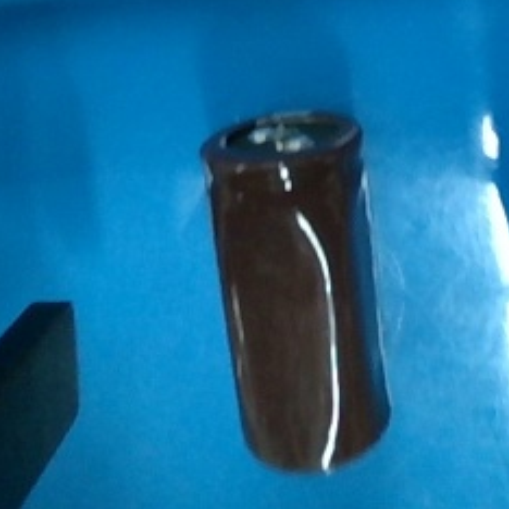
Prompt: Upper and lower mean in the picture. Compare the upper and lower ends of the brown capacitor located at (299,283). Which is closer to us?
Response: the upper end

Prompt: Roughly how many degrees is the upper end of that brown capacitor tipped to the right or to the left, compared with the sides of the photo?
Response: 5 degrees to the left

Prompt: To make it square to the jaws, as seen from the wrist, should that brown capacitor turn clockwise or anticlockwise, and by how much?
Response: turn it 2 degrees clockwise

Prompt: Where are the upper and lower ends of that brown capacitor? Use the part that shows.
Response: (285,112) and (315,474)

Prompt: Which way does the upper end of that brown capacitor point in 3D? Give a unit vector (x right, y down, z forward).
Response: x=-0.10, y=-0.91, z=-0.39

